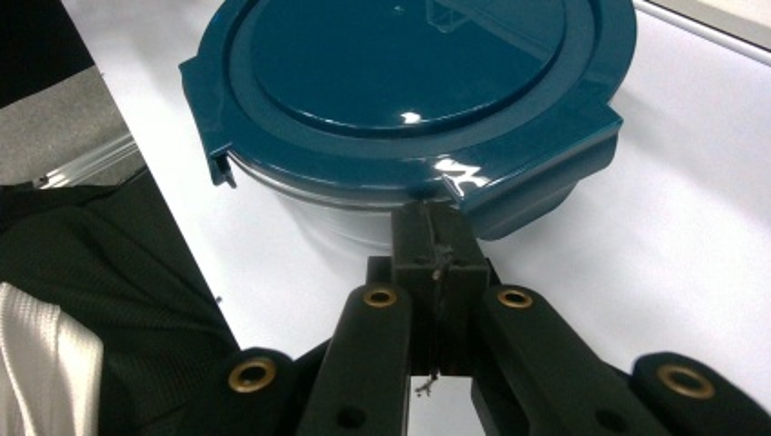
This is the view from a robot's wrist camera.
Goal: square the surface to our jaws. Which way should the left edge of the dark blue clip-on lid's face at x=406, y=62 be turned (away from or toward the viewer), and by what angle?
Turn it toward the viewer by 8 deg
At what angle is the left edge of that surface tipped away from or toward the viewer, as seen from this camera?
Away by 7 deg
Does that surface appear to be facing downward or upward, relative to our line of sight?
Up
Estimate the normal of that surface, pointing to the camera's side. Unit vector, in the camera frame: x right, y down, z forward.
[-0.12, -0.42, -0.90]
